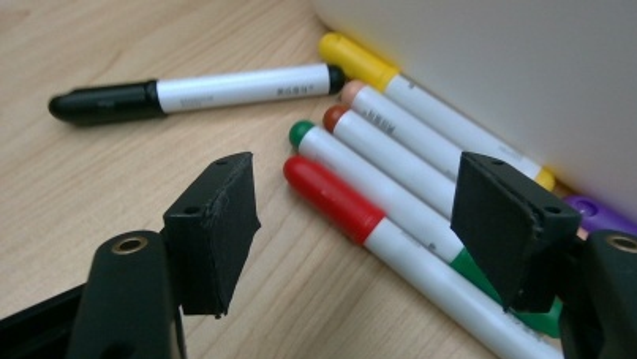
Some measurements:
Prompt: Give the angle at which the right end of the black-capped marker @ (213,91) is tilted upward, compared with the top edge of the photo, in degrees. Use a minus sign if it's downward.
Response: 7

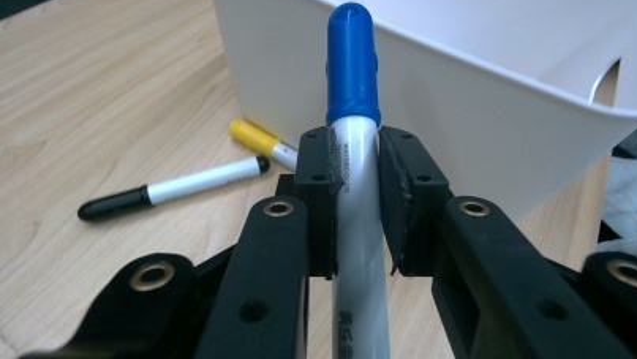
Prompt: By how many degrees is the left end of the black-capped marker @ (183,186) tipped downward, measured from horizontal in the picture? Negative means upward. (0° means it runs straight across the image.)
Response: 16

